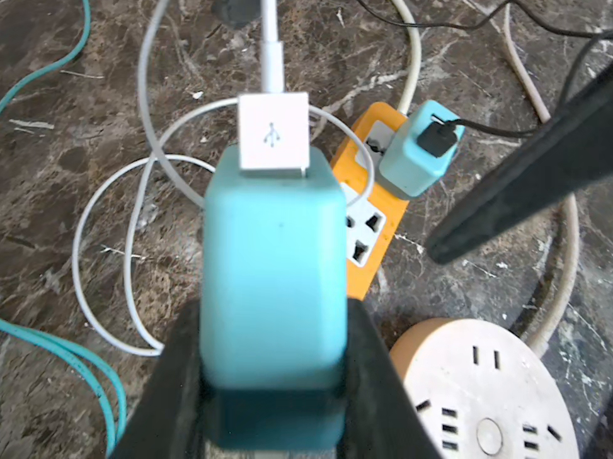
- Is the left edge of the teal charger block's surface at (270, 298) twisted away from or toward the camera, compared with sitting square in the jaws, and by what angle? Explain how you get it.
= Normal (right, down, forward): (0.11, 0.34, -0.93)
Line between the fingertips: (1.00, -0.02, 0.09)
Result: Toward by 1°
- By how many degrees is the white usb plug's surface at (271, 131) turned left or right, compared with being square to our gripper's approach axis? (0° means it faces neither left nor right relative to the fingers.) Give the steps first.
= Normal (right, down, forward): (0.13, 0.32, -0.94)
Fingers: (-0.08, -0.70, 0.71)
Result: Right by 2°
